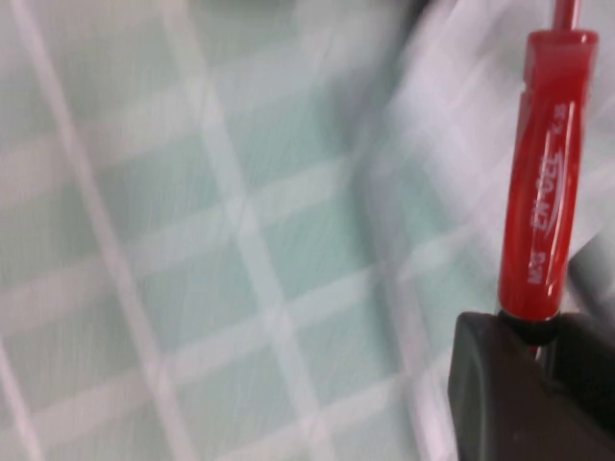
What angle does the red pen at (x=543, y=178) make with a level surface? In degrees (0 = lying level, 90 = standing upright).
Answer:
16°.
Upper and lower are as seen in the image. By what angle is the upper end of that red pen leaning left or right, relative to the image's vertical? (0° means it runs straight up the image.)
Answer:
7° right.
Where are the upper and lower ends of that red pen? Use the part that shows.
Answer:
(x=564, y=0) and (x=524, y=343)
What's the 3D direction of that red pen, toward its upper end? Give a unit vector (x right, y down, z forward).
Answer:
x=0.02, y=-0.98, z=-0.22
